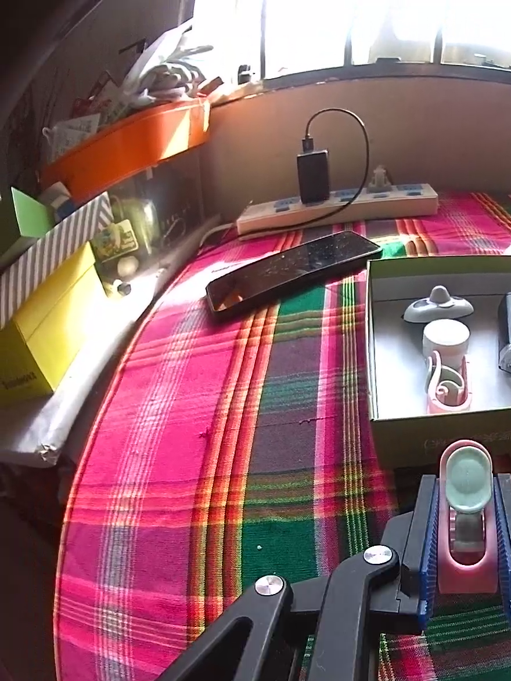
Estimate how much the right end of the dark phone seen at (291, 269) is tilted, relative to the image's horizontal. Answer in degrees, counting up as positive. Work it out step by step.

Ends: right (378, 240); left (208, 305)
Result: 21

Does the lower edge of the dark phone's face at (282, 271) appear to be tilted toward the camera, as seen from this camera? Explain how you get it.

Normal (right, down, forward): [-0.31, -0.78, -0.54]
Result: Yes

